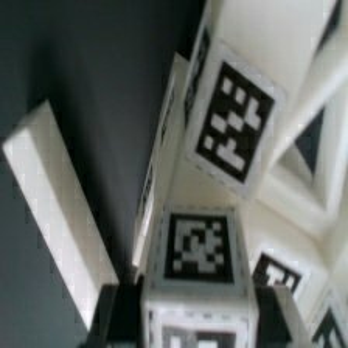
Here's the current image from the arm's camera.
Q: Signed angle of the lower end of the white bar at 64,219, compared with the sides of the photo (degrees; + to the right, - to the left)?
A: 23
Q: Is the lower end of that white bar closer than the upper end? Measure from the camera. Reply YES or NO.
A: NO
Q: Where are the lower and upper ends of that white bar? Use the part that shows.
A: 102,309 and 23,120
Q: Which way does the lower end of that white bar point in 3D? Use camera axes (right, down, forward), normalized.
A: [0.38, 0.82, 0.43]
